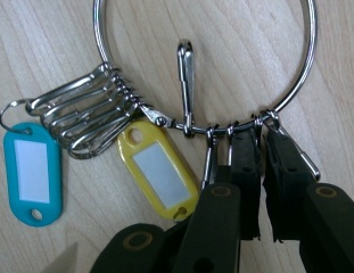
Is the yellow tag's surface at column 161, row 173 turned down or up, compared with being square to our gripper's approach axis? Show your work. Normal (right, down, forward): [-0.17, 0.17, -0.97]
Fingers: [0.23, -0.31, 0.92]
Result: Up
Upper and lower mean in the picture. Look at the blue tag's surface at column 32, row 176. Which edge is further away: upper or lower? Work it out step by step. Normal (right, down, forward): [-0.19, 0.20, -0.96]
Result: Lower
